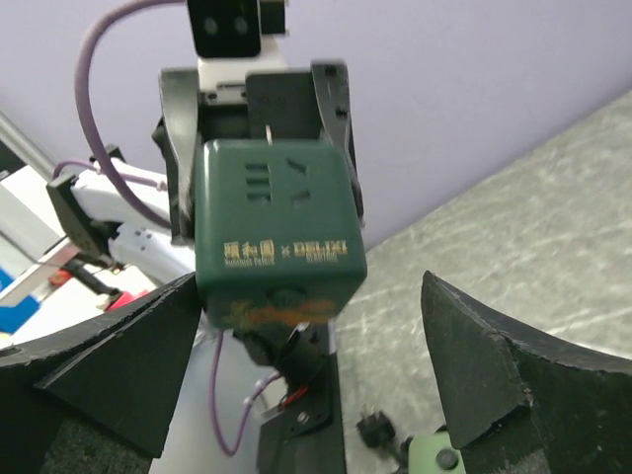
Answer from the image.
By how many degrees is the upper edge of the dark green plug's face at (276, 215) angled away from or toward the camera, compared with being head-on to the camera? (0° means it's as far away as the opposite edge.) 29 degrees away.
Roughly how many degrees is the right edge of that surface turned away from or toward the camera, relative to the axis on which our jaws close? 11 degrees away.
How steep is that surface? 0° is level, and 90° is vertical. 57 degrees.
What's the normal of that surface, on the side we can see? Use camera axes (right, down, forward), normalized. (0.17, -0.44, -0.88)
